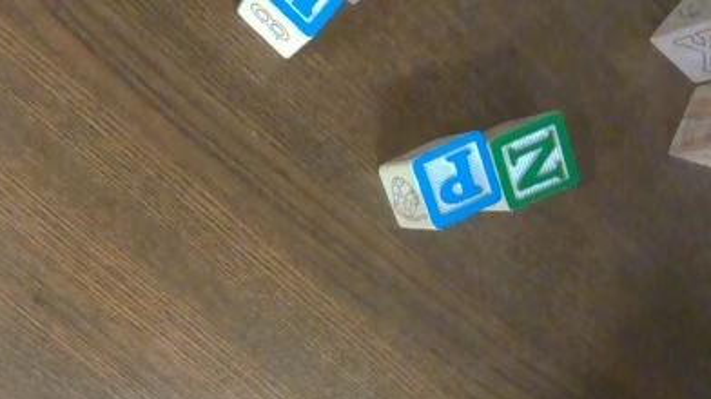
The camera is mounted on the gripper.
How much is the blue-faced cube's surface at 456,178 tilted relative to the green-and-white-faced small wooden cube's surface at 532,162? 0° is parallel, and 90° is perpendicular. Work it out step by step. Normal (right, down, forward): x=0.34, y=0.00, z=-0.94
Other normal: x=0.36, y=0.00, z=-0.93
Result: 1°.
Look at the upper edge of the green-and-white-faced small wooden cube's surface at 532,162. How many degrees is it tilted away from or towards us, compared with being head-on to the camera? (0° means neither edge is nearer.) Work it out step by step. Normal (right, down, forward): x=0.36, y=0.00, z=-0.93
Result: 2° away from us.
